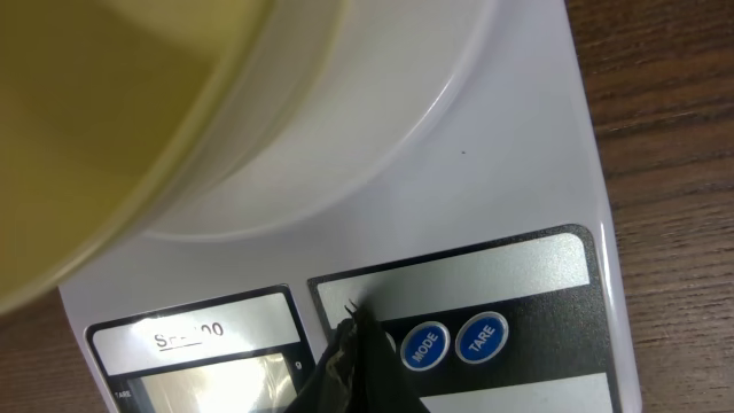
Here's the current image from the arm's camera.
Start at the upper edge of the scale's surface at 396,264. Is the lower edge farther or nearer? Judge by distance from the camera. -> farther
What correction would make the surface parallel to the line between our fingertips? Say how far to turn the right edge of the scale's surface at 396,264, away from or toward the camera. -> turn it 9 degrees away from the camera
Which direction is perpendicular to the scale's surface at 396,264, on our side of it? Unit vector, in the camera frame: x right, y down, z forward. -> [-0.16, 0.18, -0.97]
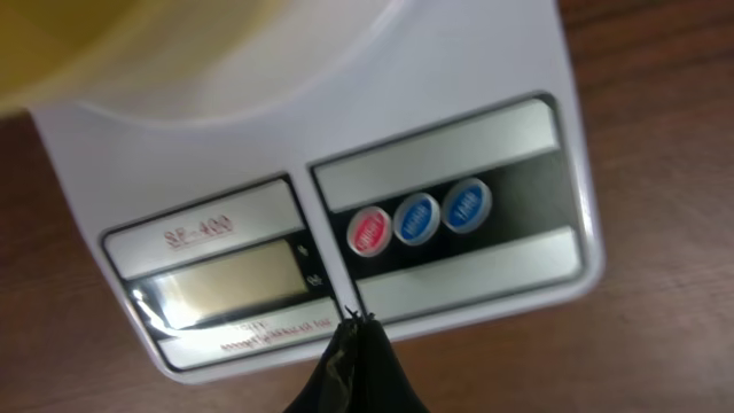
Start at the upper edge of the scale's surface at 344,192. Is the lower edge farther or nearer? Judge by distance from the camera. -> farther
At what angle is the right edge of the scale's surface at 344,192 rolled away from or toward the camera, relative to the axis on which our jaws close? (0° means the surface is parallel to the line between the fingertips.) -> 5 degrees toward the camera
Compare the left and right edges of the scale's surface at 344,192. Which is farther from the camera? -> the left edge
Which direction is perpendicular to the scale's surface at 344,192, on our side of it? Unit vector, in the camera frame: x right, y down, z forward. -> [-0.09, 0.27, -0.96]
